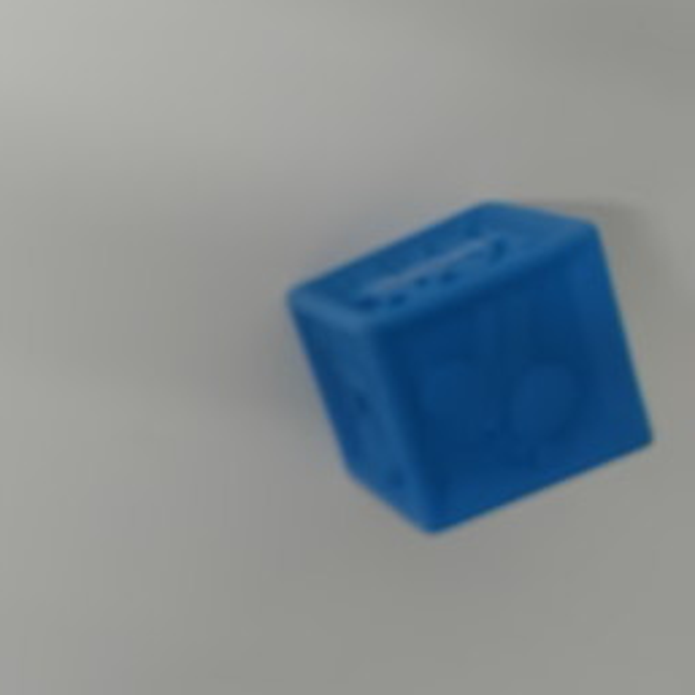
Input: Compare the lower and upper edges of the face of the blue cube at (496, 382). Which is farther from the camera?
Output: Lower.
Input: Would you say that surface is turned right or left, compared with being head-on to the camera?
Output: Right.
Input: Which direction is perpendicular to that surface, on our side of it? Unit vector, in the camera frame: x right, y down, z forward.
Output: [0.34, 0.16, -0.93]
